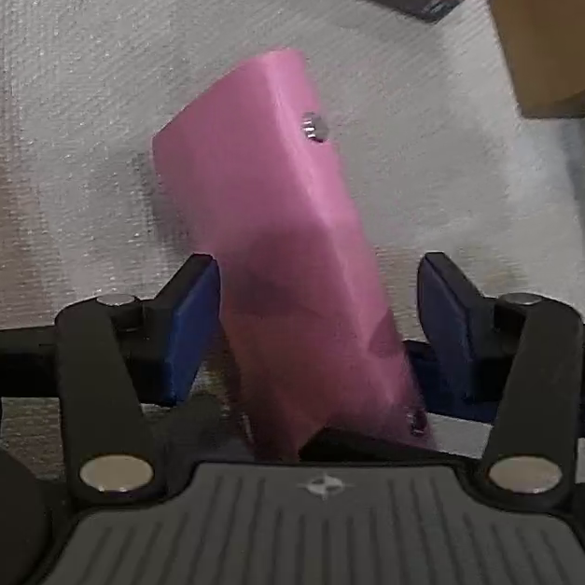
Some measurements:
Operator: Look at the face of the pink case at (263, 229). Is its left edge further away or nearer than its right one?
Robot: further away
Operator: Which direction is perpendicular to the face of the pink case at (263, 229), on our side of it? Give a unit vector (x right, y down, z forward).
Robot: [-0.70, 0.24, -0.68]
